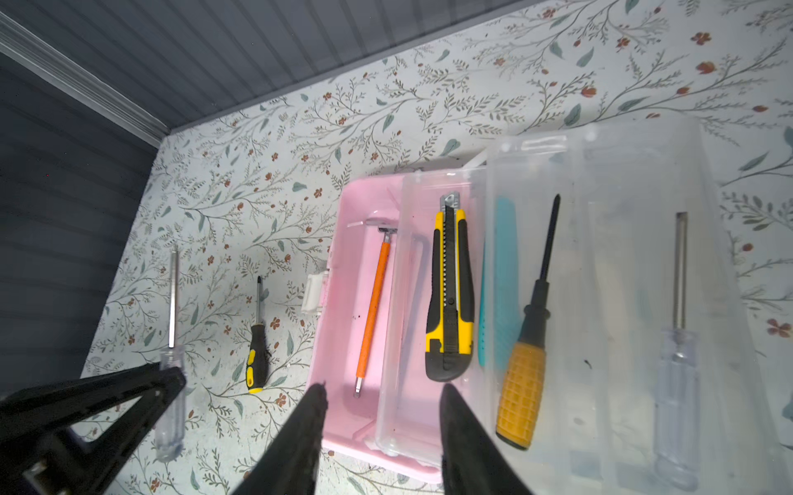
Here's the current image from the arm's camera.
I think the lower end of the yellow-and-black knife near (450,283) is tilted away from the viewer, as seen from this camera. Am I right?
Nope.
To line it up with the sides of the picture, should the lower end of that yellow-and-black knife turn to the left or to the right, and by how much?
0 degrees.
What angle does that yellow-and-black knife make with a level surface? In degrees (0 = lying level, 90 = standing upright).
4 degrees.
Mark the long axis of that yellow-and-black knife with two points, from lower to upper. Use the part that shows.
(449,383) and (451,191)
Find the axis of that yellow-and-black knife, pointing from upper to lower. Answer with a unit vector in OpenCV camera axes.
(-0.08, 0.93, -0.37)
